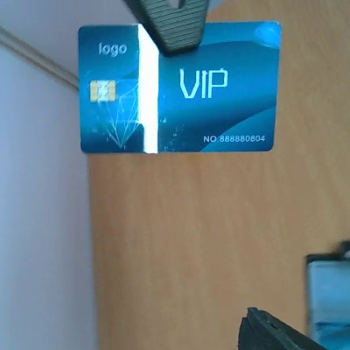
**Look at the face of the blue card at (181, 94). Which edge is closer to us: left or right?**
Left

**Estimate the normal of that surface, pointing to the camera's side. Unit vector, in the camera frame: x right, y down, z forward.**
x=0.16, y=0.08, z=-0.98

